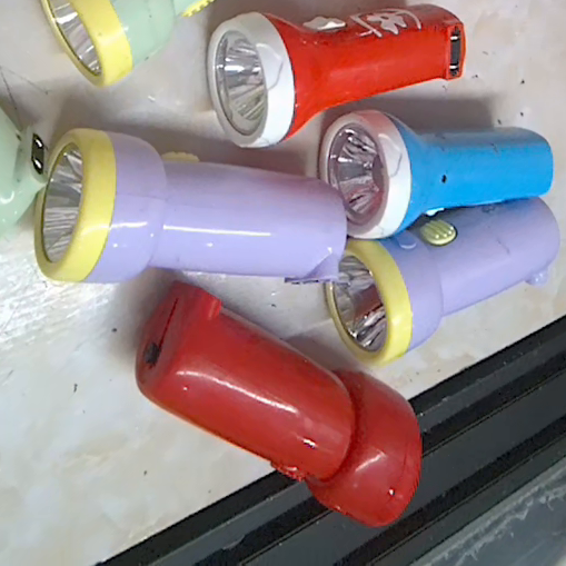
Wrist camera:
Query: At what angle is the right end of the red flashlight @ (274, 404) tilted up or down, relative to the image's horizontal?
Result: down by 29°
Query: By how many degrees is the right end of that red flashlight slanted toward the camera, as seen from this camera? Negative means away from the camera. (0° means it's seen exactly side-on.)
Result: -37
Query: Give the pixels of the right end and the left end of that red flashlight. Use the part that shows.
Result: (417, 484) and (144, 331)
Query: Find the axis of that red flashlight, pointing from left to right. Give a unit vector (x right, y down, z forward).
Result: [0.74, 0.39, 0.55]
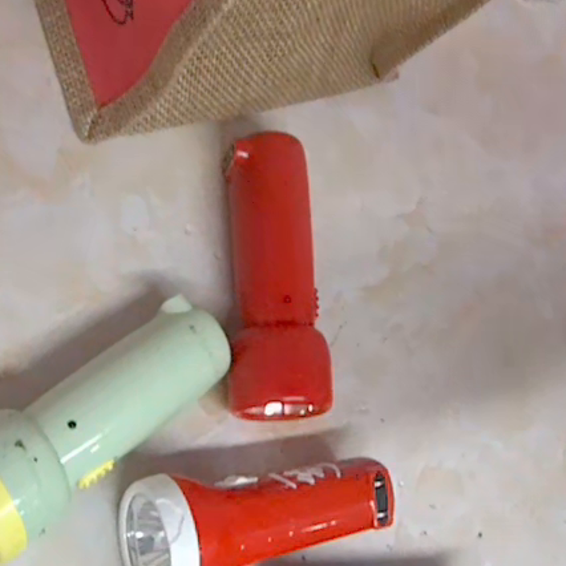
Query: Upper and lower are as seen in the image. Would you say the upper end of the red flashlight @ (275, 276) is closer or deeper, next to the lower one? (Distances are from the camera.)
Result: deeper
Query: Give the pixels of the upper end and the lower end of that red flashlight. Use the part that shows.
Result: (265, 133) and (284, 418)
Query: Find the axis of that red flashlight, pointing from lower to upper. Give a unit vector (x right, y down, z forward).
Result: [-0.07, -0.94, 0.35]
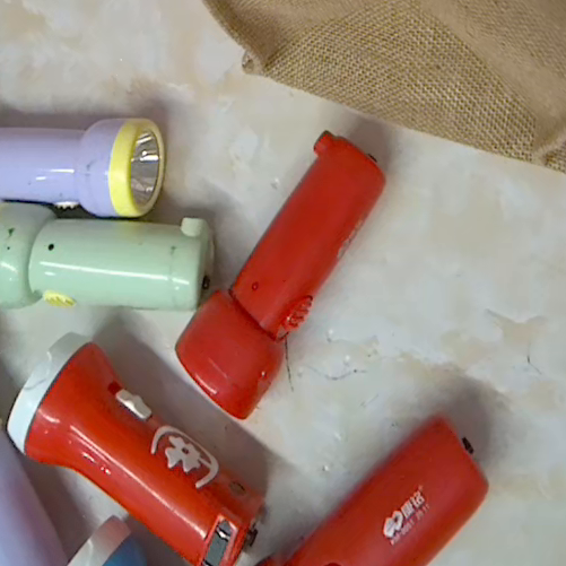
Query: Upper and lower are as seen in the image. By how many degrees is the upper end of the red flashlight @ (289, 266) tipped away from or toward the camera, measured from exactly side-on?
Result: away by 1°
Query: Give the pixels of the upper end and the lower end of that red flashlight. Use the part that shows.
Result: (363, 152) and (206, 393)
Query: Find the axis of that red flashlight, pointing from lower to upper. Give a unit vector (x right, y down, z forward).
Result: [0.61, -0.79, -0.01]
